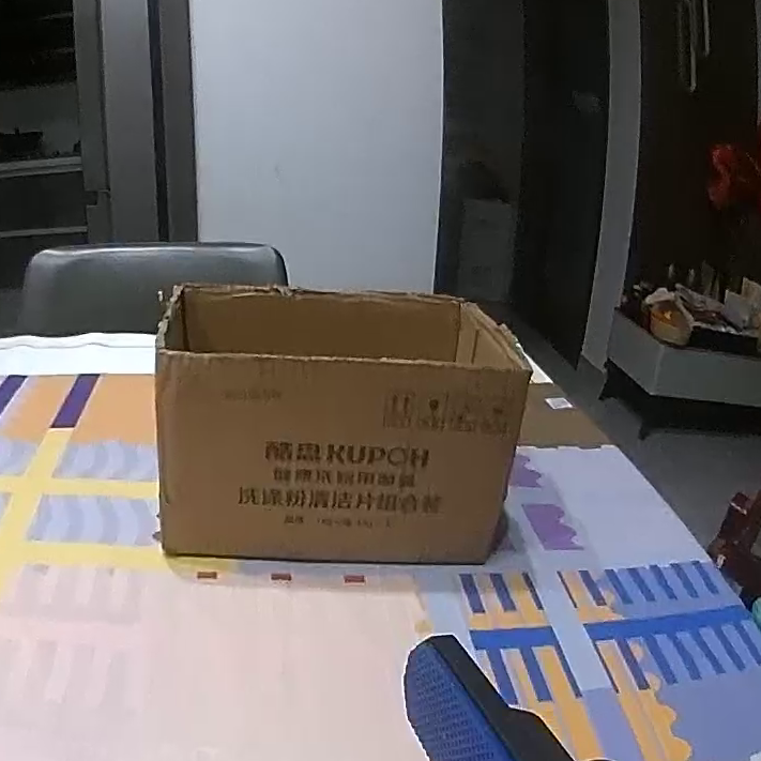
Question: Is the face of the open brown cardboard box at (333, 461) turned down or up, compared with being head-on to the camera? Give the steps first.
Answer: Normal (right, down, forward): x=0.15, y=0.41, z=-0.90
Result: down

